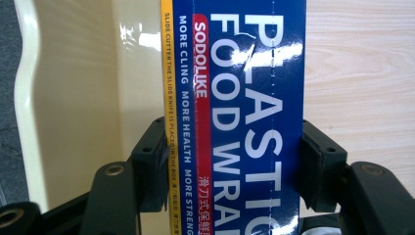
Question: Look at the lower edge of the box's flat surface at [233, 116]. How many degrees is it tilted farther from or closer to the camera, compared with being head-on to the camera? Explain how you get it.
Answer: Normal (right, down, forward): x=0.05, y=0.09, z=-0.99
Result: Farther by 5°.

